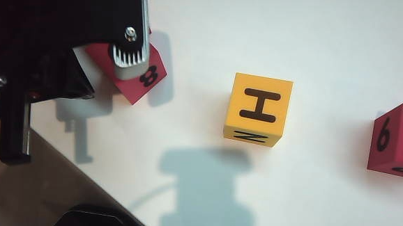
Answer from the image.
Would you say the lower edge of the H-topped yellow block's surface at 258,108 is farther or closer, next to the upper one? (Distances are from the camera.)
Closer.
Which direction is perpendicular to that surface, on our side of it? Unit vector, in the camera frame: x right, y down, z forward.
x=-0.05, y=-0.28, z=-0.96
